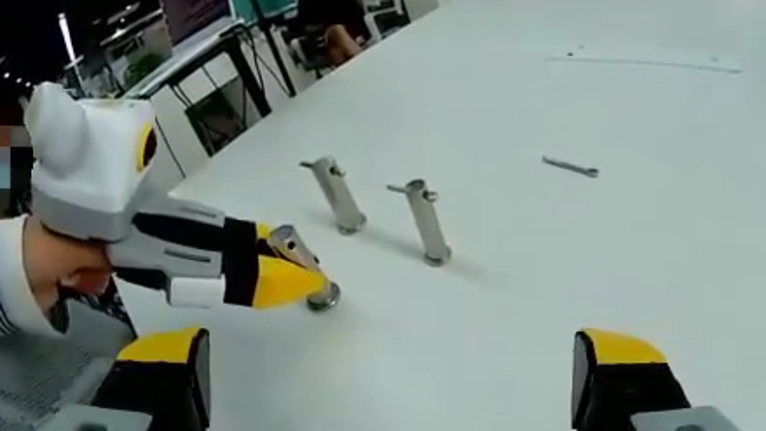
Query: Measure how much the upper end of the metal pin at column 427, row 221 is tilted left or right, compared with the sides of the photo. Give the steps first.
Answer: Ends: upper column 413, row 177; lower column 441, row 264
Result: Left by 18°.
